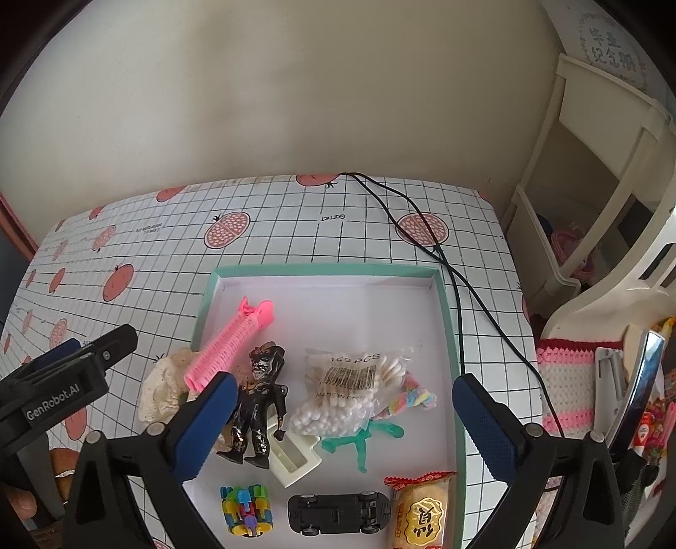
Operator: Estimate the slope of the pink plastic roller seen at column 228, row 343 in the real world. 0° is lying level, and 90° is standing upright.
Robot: 28°
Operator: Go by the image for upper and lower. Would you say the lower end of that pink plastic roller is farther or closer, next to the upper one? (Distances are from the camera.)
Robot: closer
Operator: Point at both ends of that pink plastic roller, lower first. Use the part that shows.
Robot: column 188, row 387 and column 270, row 300
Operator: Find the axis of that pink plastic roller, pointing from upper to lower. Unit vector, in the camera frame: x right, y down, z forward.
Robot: x=-0.30, y=0.40, z=-0.86
